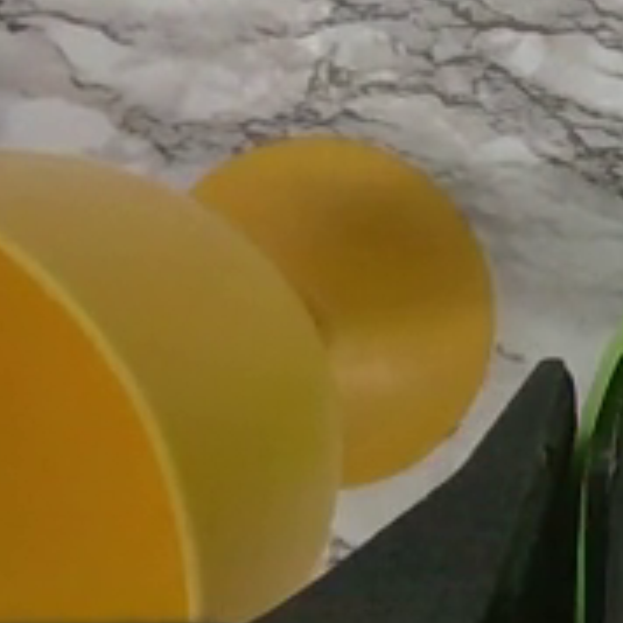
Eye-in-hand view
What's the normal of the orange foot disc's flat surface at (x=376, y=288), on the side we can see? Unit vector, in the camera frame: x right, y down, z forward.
x=-0.25, y=0.14, z=-0.96

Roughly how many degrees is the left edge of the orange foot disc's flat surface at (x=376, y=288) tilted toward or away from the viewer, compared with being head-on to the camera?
12 degrees away

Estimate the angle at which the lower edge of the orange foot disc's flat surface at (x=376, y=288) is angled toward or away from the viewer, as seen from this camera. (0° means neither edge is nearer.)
7 degrees away

